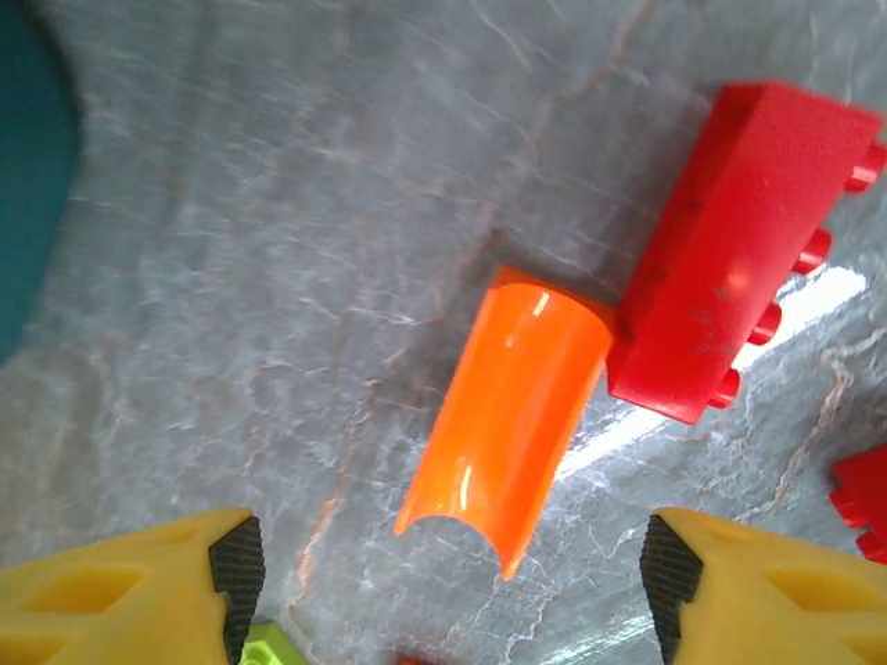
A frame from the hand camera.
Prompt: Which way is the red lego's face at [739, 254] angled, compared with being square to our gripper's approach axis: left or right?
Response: left

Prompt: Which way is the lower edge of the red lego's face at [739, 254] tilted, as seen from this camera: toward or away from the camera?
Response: away from the camera

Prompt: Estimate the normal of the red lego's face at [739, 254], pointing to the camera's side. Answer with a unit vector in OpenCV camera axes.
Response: x=-0.24, y=0.41, z=-0.88

